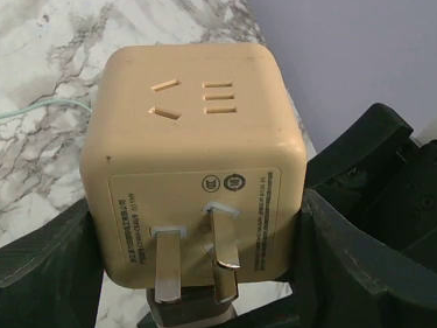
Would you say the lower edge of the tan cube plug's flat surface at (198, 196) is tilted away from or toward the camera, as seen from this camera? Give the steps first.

Normal (right, down, forward): [0.06, 0.62, -0.79]
Result: Away.

